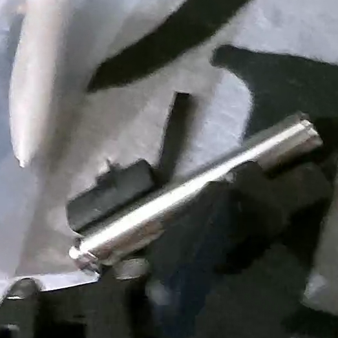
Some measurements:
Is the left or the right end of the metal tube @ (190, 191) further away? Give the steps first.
Ends: left (73, 262); right (309, 118)
Axis, right to left (right, down, forward): x=-0.83, y=0.51, z=0.22
Result: the left end
